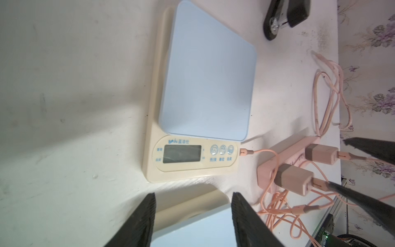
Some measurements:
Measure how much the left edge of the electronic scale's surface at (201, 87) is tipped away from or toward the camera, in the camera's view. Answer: Toward by 35 degrees.
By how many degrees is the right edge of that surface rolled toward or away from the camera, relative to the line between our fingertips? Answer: Away by 32 degrees.
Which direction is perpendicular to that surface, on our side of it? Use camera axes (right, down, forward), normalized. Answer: (0.54, 0.02, -0.84)
